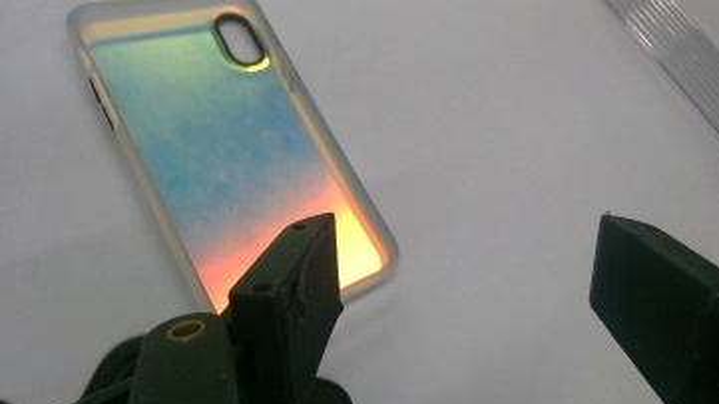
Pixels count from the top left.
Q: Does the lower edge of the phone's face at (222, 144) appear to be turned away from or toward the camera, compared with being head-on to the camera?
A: Toward
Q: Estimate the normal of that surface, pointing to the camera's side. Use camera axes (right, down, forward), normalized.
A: [0.22, -0.46, -0.86]
